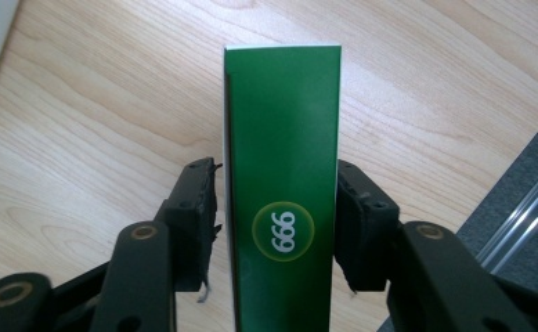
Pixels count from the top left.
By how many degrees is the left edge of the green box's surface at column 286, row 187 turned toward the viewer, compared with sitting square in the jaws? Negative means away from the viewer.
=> -1
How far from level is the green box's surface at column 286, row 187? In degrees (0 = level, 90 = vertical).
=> 2°.
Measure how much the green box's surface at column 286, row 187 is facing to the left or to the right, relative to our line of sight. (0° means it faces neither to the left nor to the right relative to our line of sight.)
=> 7° right.
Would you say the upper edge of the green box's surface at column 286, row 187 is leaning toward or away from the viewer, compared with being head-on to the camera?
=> Toward.
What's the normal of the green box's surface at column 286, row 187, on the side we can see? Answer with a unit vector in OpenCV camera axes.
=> (0.07, 0.23, -0.97)
